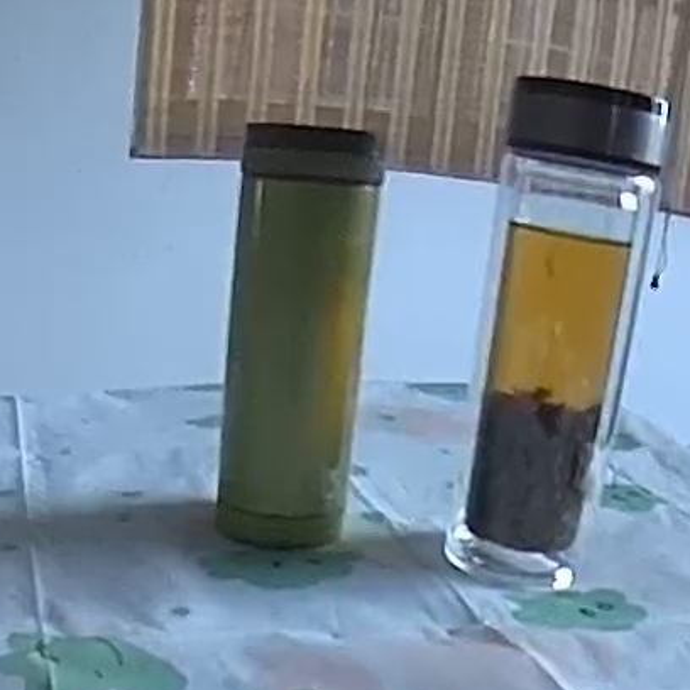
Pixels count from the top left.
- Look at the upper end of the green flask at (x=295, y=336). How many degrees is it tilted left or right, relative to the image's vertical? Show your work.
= Ends: upper (x=320, y=126); lower (x=273, y=549)
Result: 6° right.
